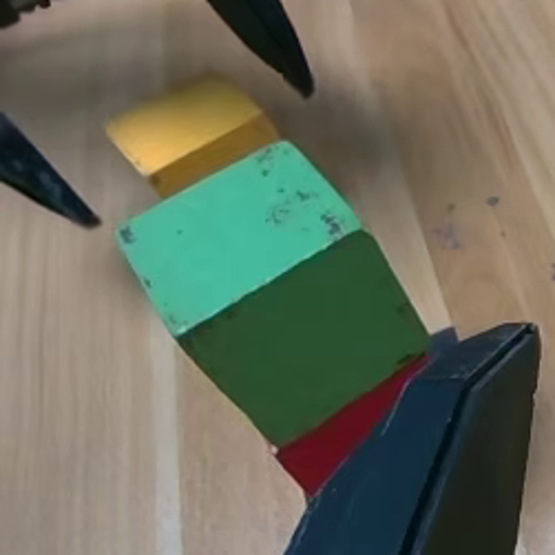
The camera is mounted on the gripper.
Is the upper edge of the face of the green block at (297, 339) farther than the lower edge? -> No
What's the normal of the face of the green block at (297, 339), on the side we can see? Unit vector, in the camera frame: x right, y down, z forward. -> (0.30, 0.51, -0.81)
